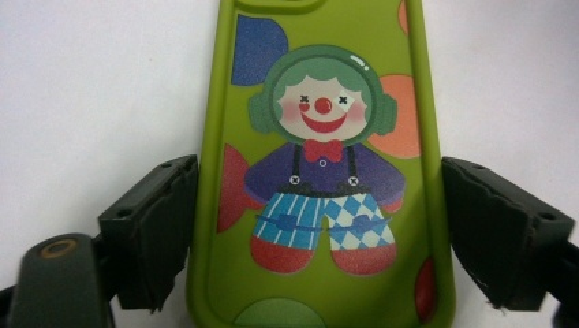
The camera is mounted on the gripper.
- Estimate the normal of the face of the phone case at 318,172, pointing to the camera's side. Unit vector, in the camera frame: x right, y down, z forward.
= (0.00, -0.26, -0.96)
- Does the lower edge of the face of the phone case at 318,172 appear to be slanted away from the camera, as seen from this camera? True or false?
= False
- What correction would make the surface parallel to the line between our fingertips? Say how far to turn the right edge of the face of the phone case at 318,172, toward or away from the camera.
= 0 degrees
